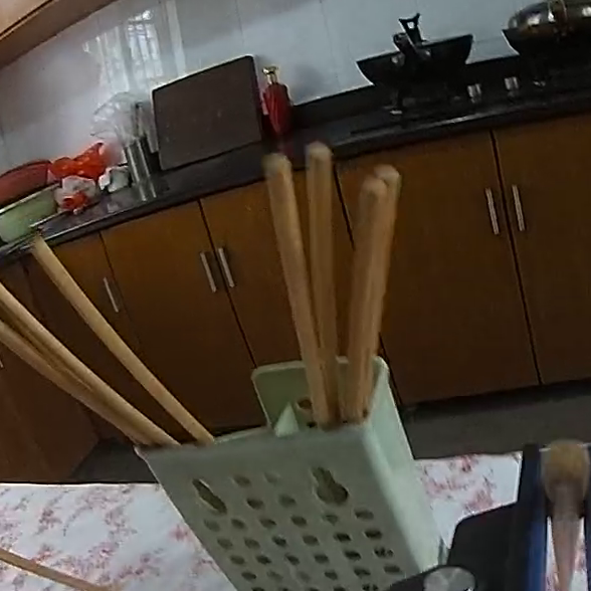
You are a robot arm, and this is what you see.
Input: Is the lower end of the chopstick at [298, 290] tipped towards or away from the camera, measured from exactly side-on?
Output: away
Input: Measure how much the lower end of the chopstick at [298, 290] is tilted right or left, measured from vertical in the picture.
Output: right by 10°
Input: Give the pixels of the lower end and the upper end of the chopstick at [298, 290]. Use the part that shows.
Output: [327, 426] and [277, 152]
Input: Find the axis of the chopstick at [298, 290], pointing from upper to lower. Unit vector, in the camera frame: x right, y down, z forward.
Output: x=0.14, y=0.71, z=0.69
